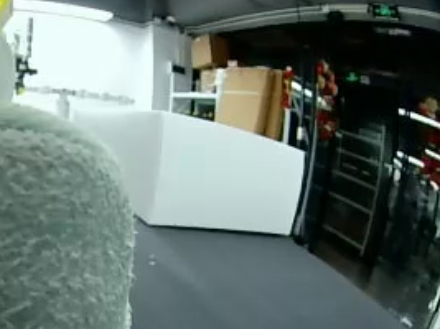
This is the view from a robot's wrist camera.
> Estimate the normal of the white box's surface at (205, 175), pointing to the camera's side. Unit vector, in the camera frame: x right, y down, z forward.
x=0.63, y=0.20, z=-0.75
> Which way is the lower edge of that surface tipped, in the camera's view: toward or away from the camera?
away
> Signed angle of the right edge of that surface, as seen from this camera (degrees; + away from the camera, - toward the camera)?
38
